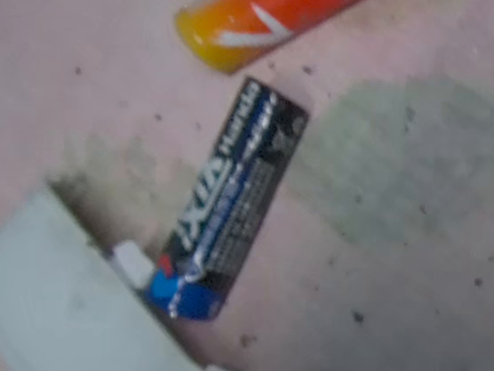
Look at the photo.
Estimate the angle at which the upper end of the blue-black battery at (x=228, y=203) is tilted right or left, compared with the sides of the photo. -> right by 25°
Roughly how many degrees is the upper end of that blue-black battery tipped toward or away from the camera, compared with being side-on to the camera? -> toward by 4°
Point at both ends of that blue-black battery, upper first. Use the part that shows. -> (x=280, y=92) and (x=175, y=317)
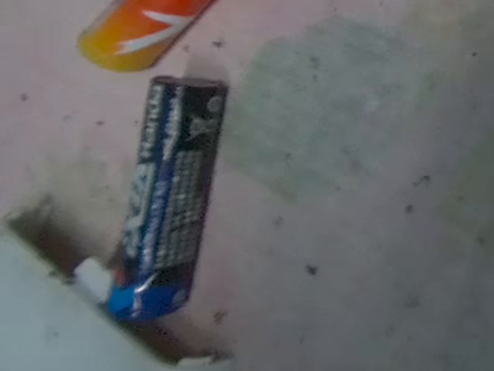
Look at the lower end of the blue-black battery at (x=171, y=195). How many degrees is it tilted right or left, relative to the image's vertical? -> left by 10°
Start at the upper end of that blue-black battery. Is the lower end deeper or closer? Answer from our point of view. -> deeper
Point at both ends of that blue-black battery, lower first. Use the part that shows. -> (x=149, y=319) and (x=192, y=78)
